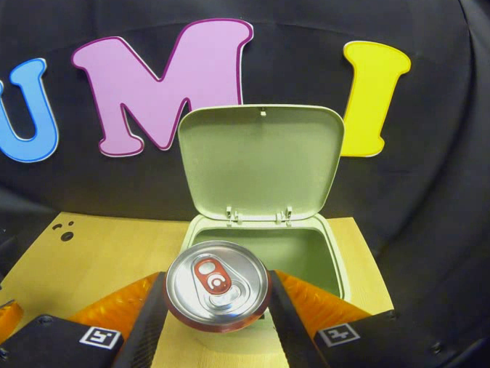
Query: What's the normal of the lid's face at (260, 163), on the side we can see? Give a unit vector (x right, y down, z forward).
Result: x=-0.05, y=0.60, z=-0.80
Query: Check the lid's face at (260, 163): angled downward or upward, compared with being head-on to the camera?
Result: downward
